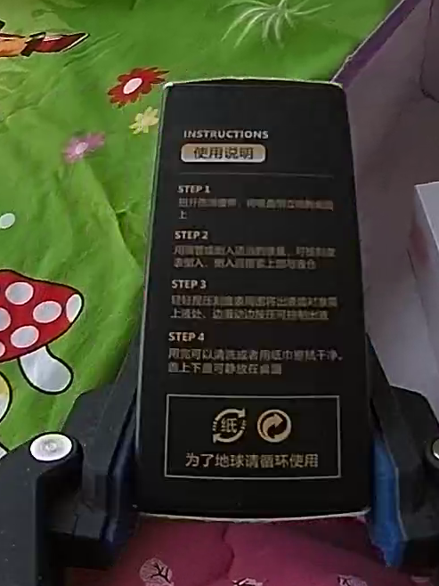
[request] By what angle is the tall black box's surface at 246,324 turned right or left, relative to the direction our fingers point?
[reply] left by 1°
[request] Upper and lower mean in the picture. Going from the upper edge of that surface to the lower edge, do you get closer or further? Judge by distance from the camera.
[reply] closer
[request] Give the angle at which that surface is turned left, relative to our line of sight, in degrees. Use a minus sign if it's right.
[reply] 0
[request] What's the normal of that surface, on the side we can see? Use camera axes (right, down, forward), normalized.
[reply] x=-0.05, y=-0.29, z=-0.96
